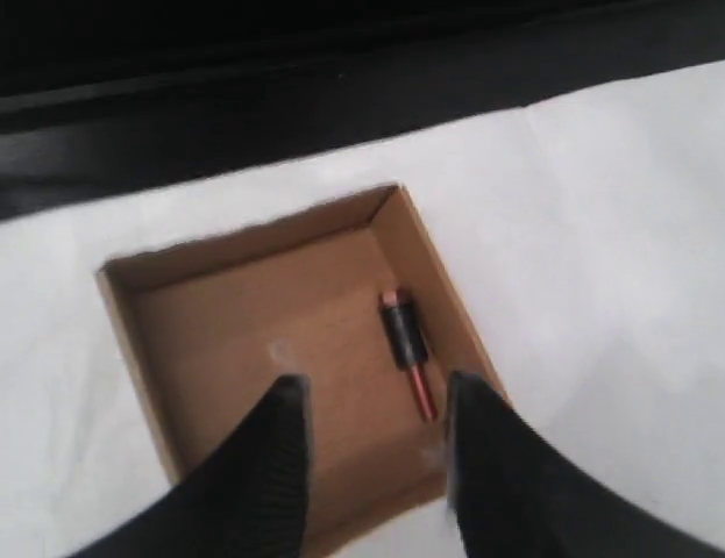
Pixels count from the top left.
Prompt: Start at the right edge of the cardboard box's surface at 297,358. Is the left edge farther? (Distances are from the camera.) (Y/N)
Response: N

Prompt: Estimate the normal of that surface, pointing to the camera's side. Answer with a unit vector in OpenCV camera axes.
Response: (0.25, -0.24, -0.94)

